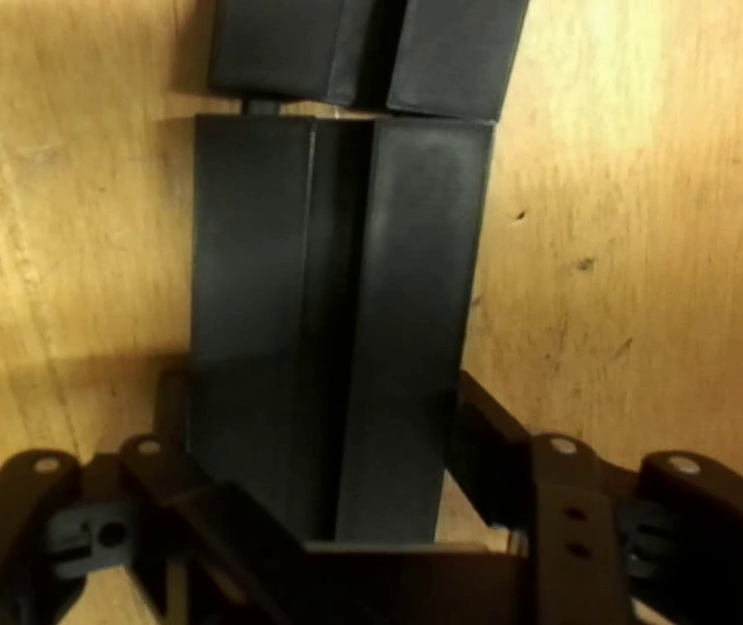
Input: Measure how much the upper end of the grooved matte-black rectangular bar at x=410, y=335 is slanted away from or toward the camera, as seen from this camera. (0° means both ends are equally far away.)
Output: 19 deg toward
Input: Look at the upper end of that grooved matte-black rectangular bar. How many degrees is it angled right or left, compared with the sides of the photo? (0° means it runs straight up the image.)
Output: 7 deg right
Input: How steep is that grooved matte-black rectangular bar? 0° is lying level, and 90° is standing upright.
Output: 0 deg
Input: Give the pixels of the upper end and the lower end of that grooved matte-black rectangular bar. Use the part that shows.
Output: x=437, y=119 and x=384, y=550
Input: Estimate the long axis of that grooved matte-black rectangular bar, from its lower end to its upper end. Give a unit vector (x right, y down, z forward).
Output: x=0.09, y=-0.96, z=-0.26
